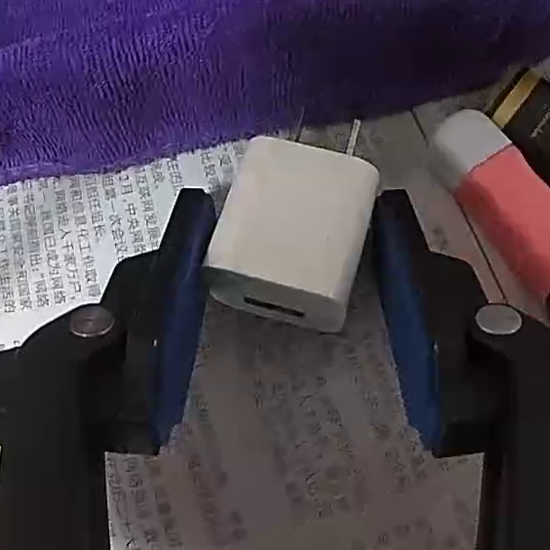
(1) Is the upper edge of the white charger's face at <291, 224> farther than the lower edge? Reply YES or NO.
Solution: YES
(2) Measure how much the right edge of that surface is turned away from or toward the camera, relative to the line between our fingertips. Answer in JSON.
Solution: {"direction": "away", "degrees": 2}
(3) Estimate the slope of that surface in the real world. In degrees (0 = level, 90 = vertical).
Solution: 2°
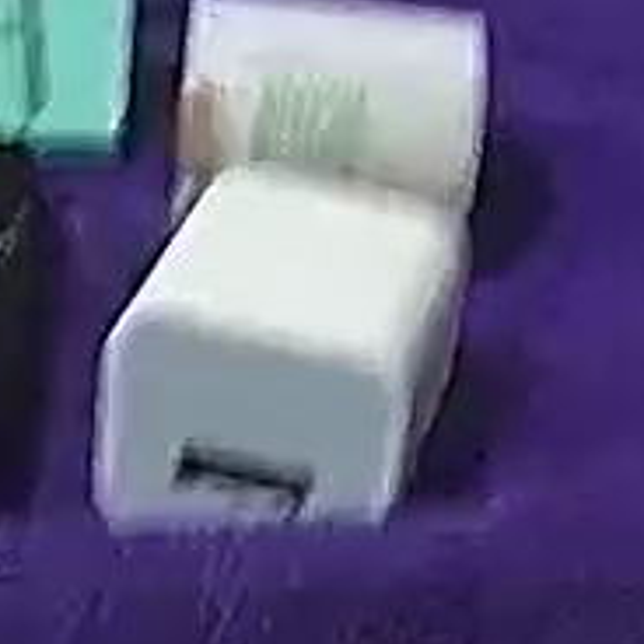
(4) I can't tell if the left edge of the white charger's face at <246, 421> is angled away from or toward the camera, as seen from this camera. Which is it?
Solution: away
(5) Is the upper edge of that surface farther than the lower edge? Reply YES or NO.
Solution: NO
